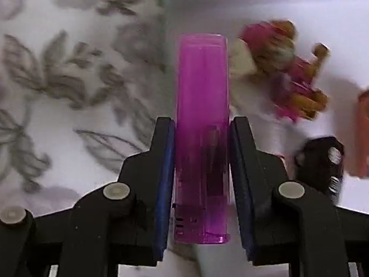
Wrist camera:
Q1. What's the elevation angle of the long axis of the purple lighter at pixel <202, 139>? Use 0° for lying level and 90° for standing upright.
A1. 6°.

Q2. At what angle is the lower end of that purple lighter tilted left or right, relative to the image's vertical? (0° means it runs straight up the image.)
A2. 1° left.

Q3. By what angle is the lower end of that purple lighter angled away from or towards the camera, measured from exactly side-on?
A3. 6° towards.

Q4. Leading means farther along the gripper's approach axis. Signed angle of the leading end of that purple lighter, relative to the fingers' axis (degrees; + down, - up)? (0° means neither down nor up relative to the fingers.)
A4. -53

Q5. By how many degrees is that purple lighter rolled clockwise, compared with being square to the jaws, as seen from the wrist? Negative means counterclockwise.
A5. 1

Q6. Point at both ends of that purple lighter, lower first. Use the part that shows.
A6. <199, 244> and <203, 33>

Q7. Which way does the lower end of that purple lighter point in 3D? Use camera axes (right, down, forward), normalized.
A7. [-0.03, 0.99, -0.10]

